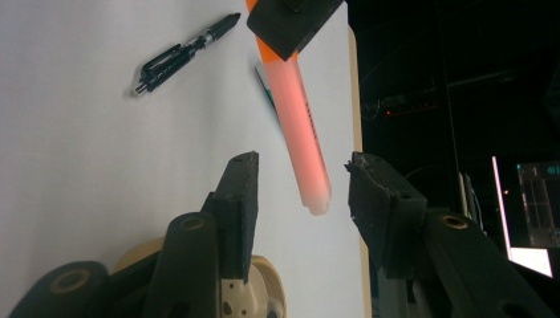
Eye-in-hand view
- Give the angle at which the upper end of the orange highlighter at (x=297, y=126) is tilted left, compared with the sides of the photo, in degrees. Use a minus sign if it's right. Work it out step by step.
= Ends: upper (x=270, y=34); lower (x=323, y=213)
Result: 17
